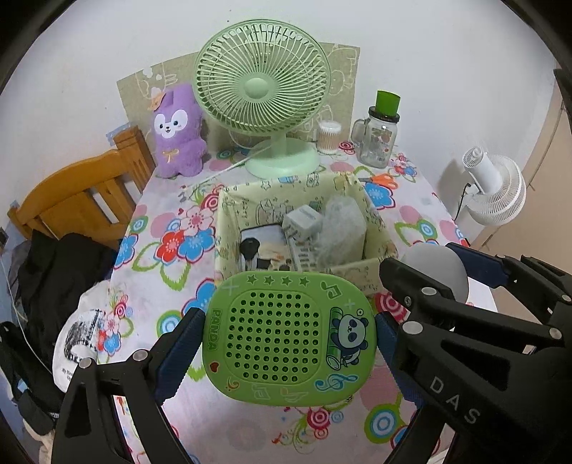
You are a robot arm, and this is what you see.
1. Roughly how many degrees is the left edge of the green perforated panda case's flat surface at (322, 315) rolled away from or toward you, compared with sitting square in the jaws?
Away by 2 deg.
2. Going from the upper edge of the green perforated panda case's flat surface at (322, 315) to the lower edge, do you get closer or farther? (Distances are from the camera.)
Closer.
